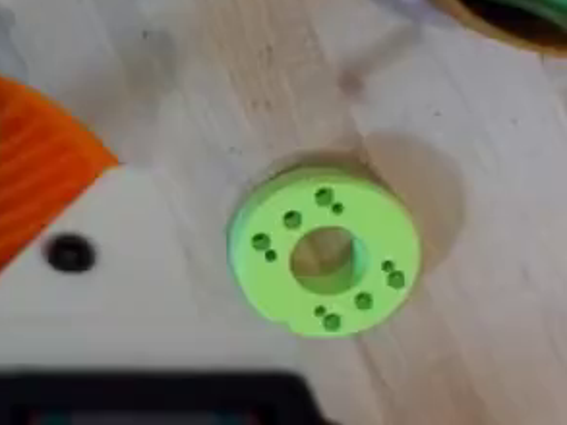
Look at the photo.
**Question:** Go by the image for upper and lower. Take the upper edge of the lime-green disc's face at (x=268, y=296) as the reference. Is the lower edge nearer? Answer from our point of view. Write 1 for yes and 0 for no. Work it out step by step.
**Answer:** Normal (right, down, forward): (0.28, 0.37, -0.88)
Result: 0

